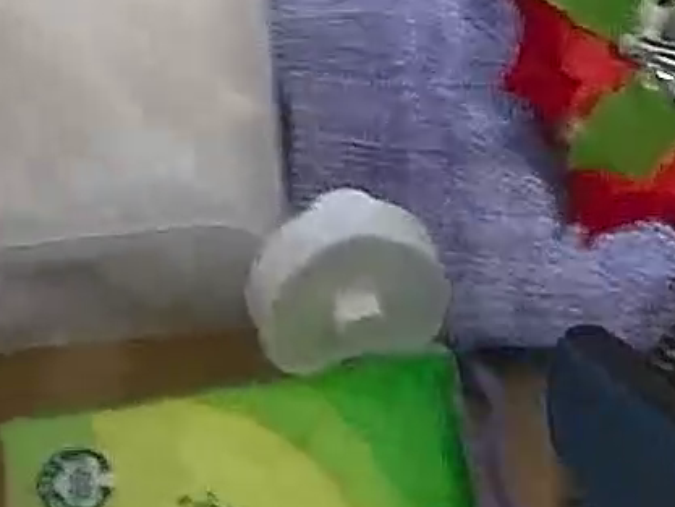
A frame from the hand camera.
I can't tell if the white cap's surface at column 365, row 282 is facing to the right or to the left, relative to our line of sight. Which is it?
To the right.

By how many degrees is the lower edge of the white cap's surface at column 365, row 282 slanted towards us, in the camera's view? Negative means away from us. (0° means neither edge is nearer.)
-27

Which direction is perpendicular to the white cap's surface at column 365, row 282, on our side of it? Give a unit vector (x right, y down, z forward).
x=0.17, y=0.43, z=-0.89

